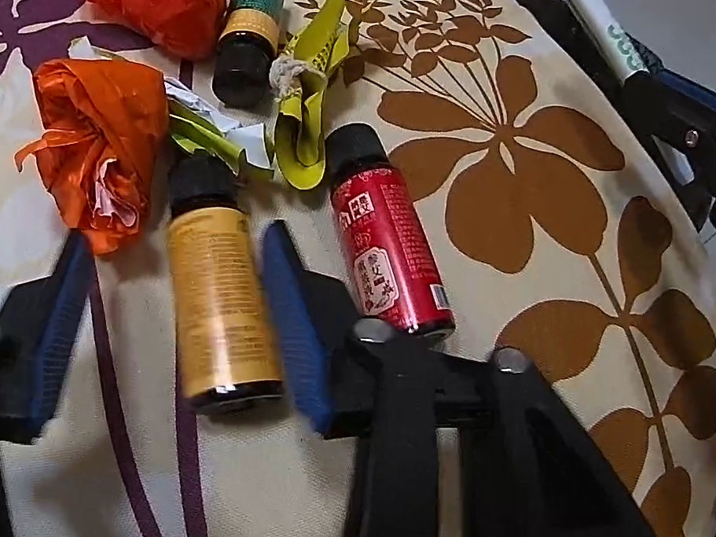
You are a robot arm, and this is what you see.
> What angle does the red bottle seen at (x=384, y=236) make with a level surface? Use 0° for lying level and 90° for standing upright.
3 degrees.
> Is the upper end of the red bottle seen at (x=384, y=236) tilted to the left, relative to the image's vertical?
Yes.
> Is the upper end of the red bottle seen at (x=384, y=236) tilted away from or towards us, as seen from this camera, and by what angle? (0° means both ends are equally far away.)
Away by 26 degrees.
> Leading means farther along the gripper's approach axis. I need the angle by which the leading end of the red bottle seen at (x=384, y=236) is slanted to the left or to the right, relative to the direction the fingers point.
Left by 7 degrees.
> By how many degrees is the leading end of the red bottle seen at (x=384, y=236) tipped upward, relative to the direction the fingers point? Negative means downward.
29
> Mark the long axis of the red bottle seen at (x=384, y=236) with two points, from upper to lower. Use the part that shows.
(x=337, y=128) and (x=425, y=346)
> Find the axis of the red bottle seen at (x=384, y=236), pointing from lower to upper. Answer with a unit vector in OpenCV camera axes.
(-0.32, -0.87, 0.38)
